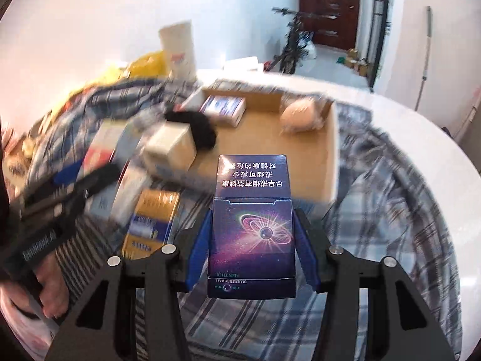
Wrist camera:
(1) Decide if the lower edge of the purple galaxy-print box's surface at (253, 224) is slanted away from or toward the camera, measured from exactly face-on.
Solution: toward
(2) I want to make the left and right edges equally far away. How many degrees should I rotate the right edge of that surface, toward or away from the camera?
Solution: turn it 1 degree away from the camera
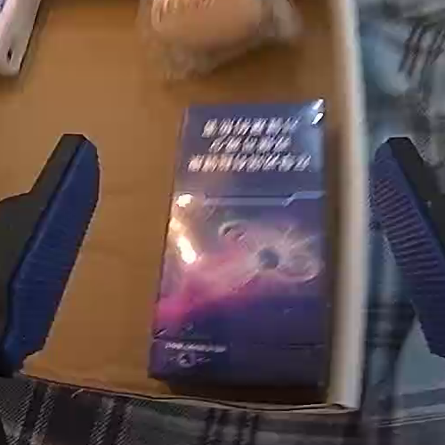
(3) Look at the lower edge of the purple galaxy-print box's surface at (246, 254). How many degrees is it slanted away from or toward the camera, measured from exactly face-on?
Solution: 17 degrees toward
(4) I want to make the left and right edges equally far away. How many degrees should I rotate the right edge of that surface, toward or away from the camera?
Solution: turn it 6 degrees away from the camera
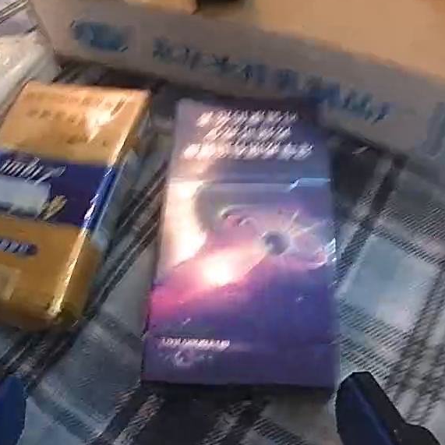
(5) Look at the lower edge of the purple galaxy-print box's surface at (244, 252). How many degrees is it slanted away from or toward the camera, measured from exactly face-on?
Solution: 27 degrees toward
